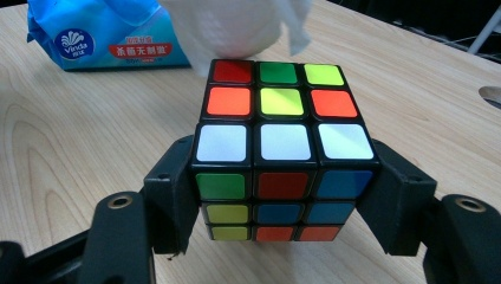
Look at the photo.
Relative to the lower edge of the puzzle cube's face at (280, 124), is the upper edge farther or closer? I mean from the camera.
Farther

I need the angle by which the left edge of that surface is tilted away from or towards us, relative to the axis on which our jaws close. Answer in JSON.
{"direction": "towards", "degrees": 1}

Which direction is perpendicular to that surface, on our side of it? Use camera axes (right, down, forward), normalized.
[0.03, -0.60, -0.80]

